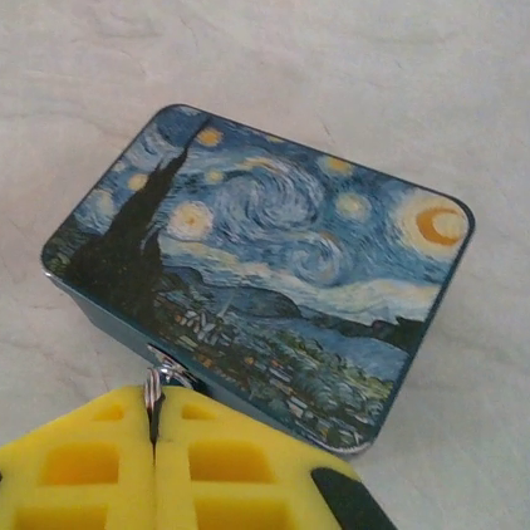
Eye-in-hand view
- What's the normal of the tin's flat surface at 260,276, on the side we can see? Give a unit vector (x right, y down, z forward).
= (-0.01, -0.47, -0.88)
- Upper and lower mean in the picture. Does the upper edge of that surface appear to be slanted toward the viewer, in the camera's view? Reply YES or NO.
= NO
